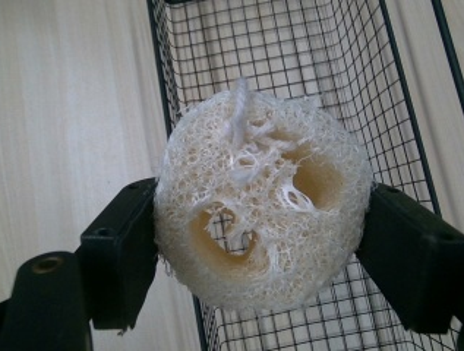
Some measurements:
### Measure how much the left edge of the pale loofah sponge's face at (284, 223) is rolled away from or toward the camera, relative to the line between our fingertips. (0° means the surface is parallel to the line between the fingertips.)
2 deg toward

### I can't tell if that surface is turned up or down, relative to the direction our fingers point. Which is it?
up

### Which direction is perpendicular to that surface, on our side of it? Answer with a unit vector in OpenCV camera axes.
(0.05, 0.05, -1.00)

